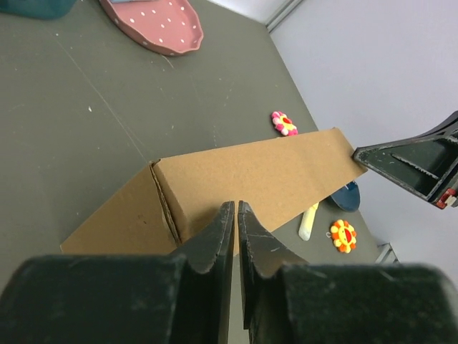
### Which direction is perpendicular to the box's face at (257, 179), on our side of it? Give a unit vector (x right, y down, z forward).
(0.60, -0.45, -0.66)

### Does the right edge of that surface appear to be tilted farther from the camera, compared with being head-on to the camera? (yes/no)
Yes

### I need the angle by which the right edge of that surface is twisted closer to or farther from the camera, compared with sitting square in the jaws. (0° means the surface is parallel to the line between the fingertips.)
39 deg farther from the camera

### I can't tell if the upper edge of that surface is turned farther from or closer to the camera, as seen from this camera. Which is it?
Farther from the camera

